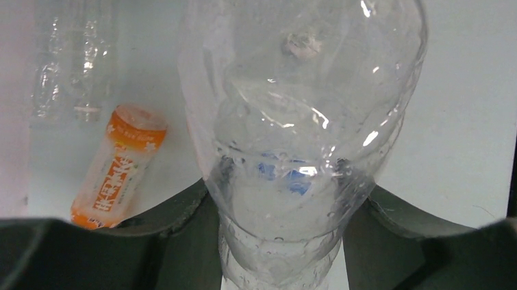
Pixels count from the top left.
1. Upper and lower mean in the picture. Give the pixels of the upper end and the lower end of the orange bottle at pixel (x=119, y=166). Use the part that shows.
(x=146, y=110) and (x=89, y=229)
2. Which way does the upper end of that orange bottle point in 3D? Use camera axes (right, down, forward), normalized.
[0.49, -0.81, -0.33]
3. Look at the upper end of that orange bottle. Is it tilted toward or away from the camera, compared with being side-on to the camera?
toward
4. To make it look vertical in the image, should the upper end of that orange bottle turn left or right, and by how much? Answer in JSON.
{"turn": "left", "degrees": 26}
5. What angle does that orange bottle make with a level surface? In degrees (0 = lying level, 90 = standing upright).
0 degrees
